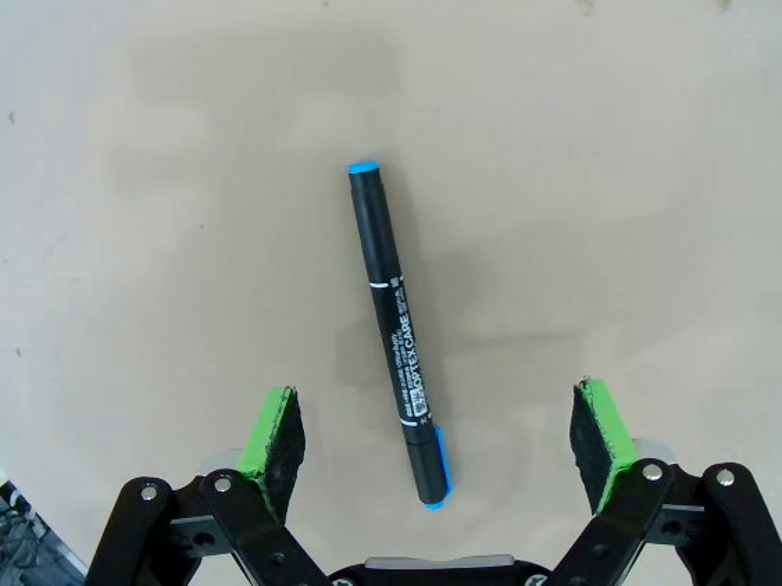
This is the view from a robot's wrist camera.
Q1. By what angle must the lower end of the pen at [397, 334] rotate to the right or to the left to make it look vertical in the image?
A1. turn it left by 13 degrees

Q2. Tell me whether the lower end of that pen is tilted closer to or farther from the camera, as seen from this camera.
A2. farther

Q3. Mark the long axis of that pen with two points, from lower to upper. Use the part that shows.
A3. [438, 505] and [360, 162]

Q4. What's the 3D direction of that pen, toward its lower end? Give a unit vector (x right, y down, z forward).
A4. [0.20, 0.90, 0.39]

